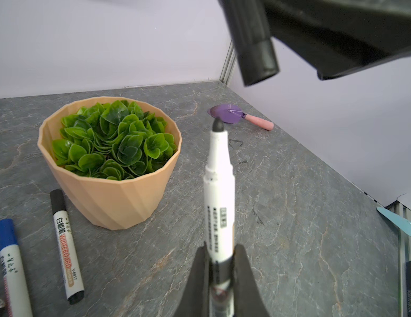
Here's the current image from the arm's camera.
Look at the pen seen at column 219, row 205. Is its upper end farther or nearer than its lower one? Nearer.
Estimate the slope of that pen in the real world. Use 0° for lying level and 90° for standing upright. 55 degrees.
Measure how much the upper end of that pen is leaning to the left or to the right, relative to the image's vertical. 1 degree left.
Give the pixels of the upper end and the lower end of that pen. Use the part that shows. column 217, row 117 and column 222, row 316
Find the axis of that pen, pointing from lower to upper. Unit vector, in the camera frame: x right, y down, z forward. (-0.04, -0.97, -0.23)
